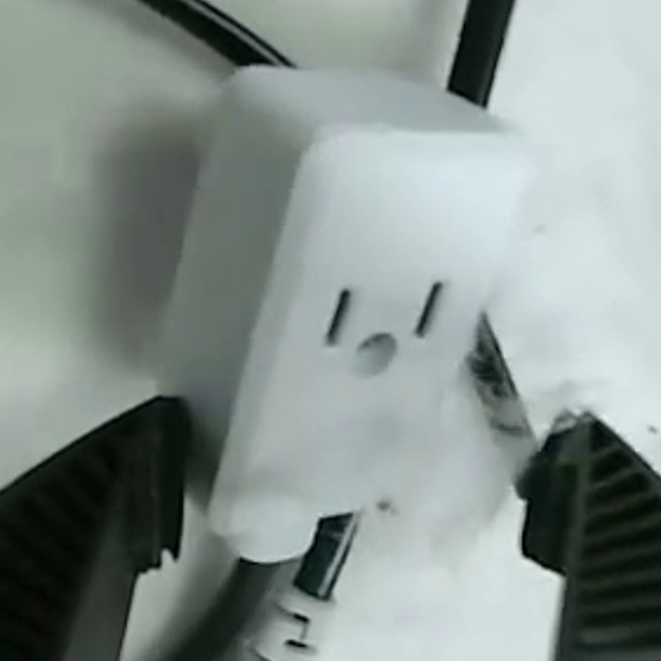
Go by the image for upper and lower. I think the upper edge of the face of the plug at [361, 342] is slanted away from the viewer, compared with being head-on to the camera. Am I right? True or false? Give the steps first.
Normal (right, down, forward): (0.44, 0.53, -0.73)
Result: false
